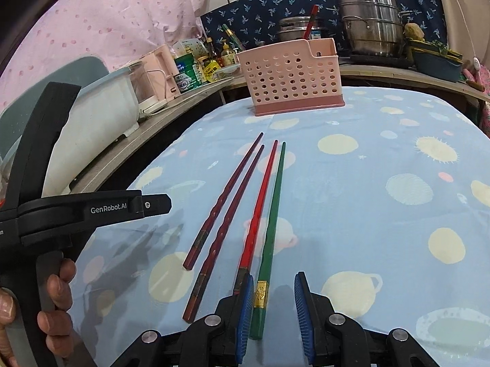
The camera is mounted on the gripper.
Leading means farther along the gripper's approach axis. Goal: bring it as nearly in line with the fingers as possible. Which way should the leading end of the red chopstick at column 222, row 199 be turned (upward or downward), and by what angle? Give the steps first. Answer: Ends: upper column 262, row 132; lower column 186, row 269
Axis, lower to upper (right, down, forward): [0.32, -0.62, 0.71]
Fingers: [0.13, -0.05, 0.99]
Result: turn it 37 degrees downward
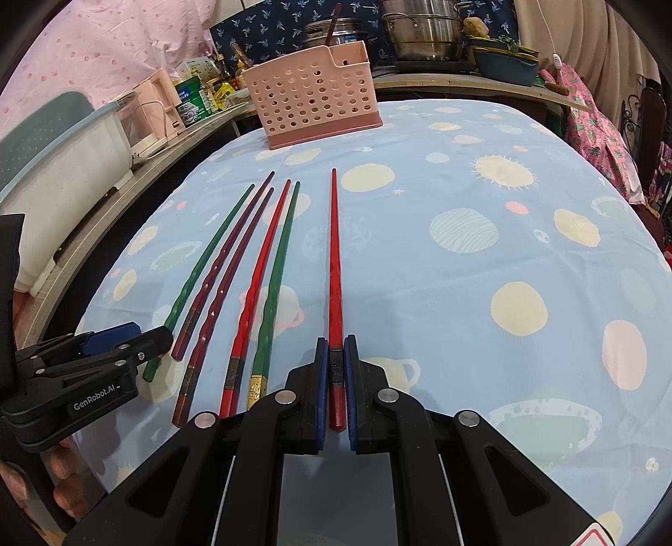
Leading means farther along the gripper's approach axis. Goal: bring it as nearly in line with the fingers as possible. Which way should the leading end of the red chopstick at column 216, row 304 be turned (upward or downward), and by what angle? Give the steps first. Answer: Ends: upper column 272, row 188; lower column 177, row 426
Axis, lower to upper (right, down, forward): [0.09, -0.75, 0.66]
Fingers: [0.00, -0.22, 0.98]
Result: turn it 36 degrees downward
